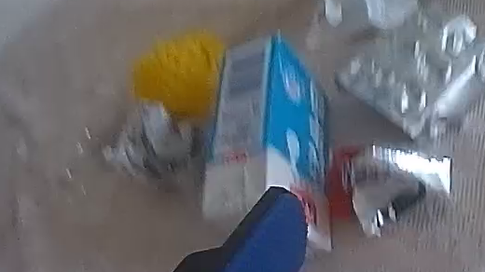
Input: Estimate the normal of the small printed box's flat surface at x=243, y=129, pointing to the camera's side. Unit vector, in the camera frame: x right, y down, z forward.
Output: [-0.57, -0.49, -0.66]
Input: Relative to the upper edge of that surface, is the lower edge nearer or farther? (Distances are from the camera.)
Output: nearer
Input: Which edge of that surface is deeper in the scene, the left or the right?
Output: left
